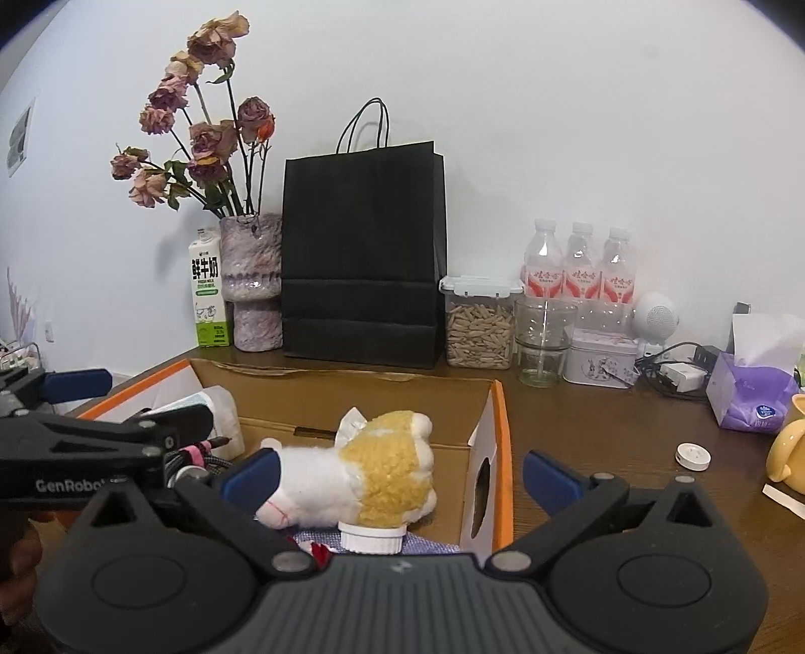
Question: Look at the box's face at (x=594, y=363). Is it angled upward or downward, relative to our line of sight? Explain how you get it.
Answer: Normal (right, down, forward): x=-0.34, y=0.10, z=-0.94
Result: Down.

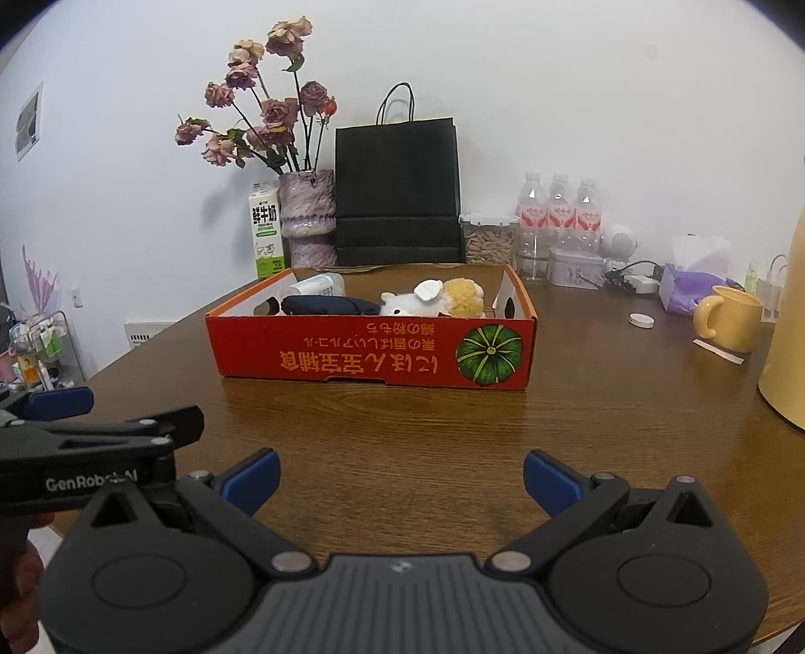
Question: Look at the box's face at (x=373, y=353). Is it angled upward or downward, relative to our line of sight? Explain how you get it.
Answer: Normal (right, down, forward): x=-0.16, y=0.40, z=-0.90
Result: Down.

